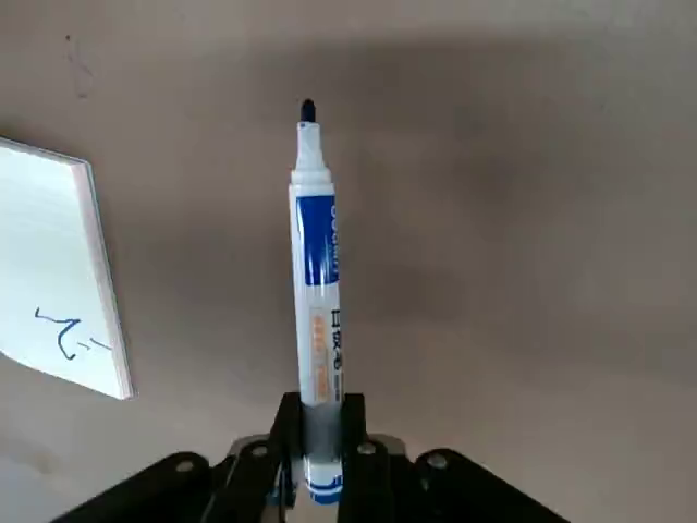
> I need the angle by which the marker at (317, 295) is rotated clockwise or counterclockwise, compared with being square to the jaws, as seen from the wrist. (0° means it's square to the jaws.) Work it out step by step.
Ends: lower (324, 504); upper (311, 99)
Axis, upper to lower (right, down, forward): x=0.02, y=0.98, z=0.17
Fingers: x=0.01, y=-0.11, z=0.99
Result: 1° counterclockwise
